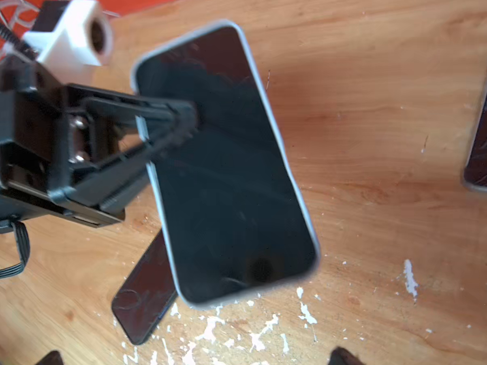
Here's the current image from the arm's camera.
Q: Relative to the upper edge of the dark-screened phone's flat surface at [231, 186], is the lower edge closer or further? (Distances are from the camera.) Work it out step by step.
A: Normal (right, down, forward): (-0.07, -0.29, -0.95)
Result: closer
